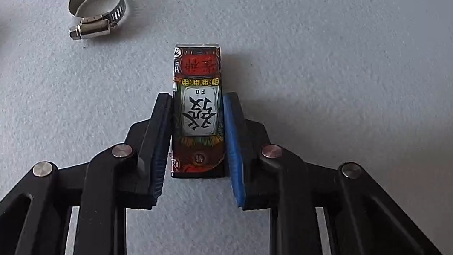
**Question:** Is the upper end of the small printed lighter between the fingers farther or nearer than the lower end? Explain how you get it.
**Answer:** Ends: upper 198,45; lower 199,177
Axis, lower to upper (right, down, forward): (-0.04, -0.99, 0.14)
Result: farther

